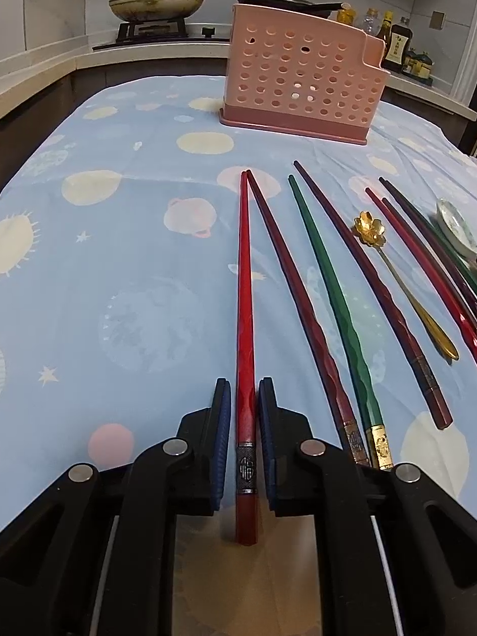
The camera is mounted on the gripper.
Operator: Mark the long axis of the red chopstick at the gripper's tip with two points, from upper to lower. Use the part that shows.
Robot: [244, 172] and [246, 545]
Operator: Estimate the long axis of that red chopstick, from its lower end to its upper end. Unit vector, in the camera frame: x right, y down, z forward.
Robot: x=0.01, y=-0.79, z=0.61
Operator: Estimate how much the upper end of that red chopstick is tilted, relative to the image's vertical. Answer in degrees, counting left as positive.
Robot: 0
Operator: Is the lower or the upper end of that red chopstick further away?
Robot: upper
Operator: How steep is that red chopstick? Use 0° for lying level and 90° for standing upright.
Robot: 3 deg
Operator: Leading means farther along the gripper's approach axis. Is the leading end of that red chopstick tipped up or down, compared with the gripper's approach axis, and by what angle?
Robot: 35 deg up
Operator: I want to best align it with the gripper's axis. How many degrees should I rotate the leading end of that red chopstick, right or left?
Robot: 0 deg
